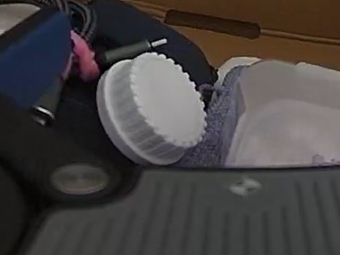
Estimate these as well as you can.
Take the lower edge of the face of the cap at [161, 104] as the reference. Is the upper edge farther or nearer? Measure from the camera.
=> Farther.
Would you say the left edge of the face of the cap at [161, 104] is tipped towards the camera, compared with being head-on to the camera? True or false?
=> True.
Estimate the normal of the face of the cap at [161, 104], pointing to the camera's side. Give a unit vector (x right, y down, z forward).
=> x=0.59, y=-0.38, z=-0.71
